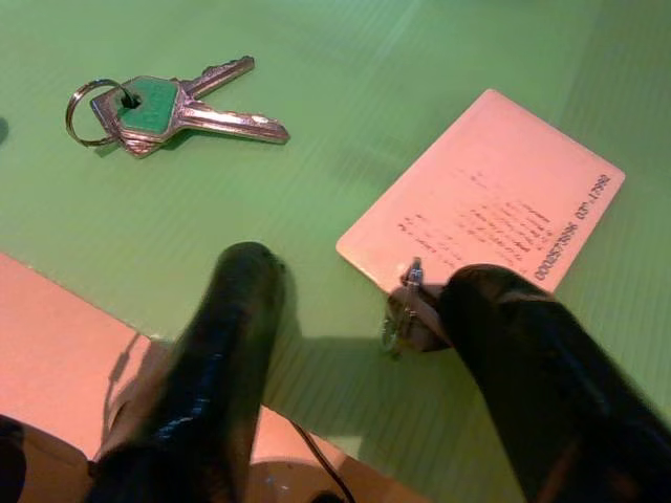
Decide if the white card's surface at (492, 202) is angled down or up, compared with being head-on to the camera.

up

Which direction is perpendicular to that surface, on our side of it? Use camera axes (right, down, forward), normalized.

(0.05, -0.41, -0.91)

